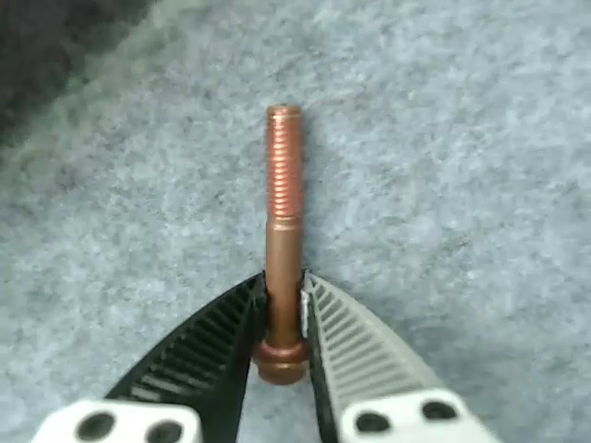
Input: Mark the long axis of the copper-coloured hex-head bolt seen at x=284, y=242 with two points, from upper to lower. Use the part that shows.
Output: x=283, y=105 and x=284, y=384
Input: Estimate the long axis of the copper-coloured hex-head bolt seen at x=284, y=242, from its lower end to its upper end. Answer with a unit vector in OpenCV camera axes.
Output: [0.00, -0.96, -0.29]
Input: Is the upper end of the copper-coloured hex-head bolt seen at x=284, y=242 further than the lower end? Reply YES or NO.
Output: NO
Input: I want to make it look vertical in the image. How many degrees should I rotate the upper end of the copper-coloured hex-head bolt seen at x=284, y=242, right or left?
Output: 0 degrees
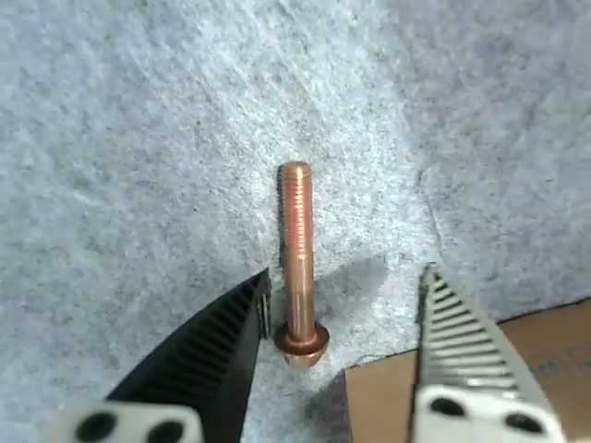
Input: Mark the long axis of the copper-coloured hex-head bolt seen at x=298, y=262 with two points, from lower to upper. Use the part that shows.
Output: x=302, y=368 and x=294, y=161
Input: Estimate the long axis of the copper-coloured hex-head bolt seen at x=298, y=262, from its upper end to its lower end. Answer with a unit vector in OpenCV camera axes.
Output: [0.03, 0.91, 0.41]
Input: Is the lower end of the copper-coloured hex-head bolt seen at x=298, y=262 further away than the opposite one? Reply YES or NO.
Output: YES
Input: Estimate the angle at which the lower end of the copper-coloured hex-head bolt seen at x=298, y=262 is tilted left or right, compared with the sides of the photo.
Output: Right by 2 degrees
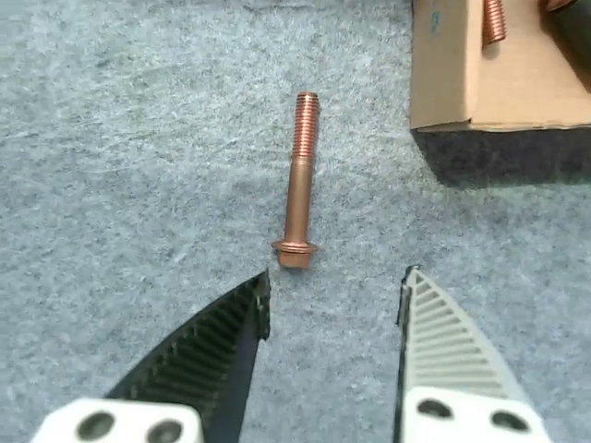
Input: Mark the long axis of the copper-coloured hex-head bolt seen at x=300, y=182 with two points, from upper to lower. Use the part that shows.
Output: x=307, y=92 and x=293, y=268
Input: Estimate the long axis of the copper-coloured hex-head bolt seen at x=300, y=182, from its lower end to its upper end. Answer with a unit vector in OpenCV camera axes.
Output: [0.08, -0.99, -0.12]
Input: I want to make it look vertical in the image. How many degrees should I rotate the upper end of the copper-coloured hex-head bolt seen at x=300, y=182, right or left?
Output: Turn it left by 5 degrees
